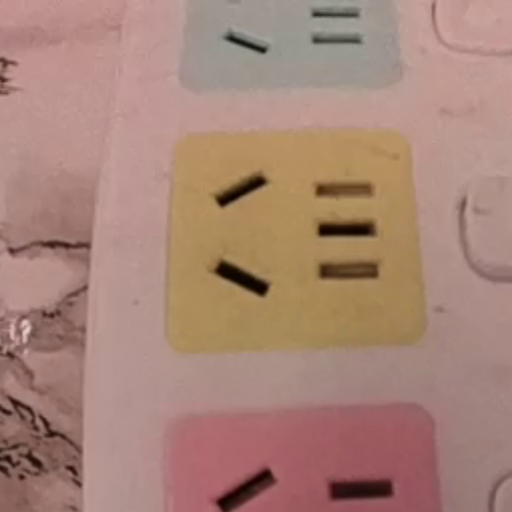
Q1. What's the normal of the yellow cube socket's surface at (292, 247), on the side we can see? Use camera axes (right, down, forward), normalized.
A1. x=-0.06, y=-0.43, z=-0.90

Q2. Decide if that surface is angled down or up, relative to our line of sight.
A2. Up

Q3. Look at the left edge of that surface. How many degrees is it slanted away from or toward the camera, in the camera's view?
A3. Away by 1 degree

